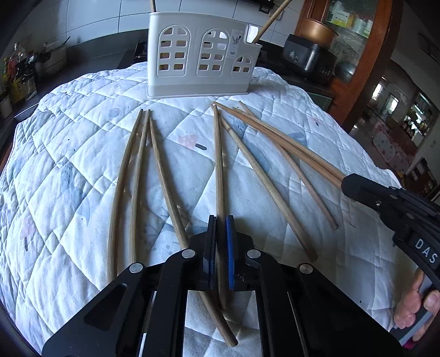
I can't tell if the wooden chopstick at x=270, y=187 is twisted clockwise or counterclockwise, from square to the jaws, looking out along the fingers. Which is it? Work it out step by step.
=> Ends: upper x=219, y=116; lower x=315, y=260
Axis, lower to upper (right, down, forward): [-0.41, -0.76, 0.51]
Fingers: [0.00, -0.27, 0.96]
Result: Counterclockwise.
